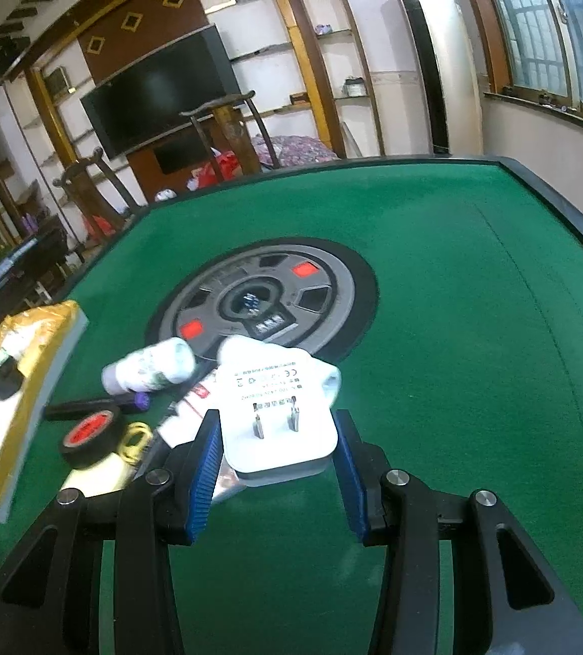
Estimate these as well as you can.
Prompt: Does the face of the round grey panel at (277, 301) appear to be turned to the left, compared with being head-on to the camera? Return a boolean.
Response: True

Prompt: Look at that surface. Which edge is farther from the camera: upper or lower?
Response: Upper

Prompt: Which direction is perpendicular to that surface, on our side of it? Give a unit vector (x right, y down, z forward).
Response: [-0.23, -0.70, -0.67]

